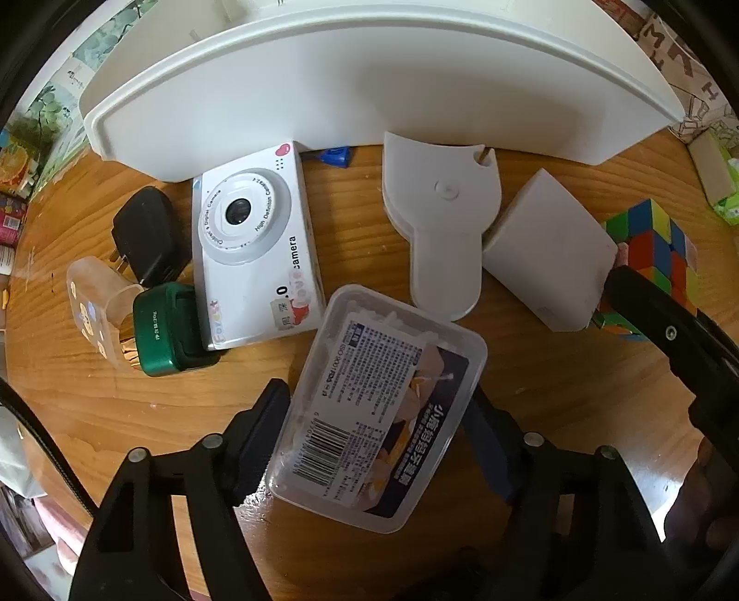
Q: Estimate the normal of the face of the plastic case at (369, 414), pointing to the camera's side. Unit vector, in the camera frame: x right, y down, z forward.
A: [0.02, -0.16, -0.99]
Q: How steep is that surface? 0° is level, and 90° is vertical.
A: 4 deg
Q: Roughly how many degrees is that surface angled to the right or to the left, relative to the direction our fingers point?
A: 0 deg
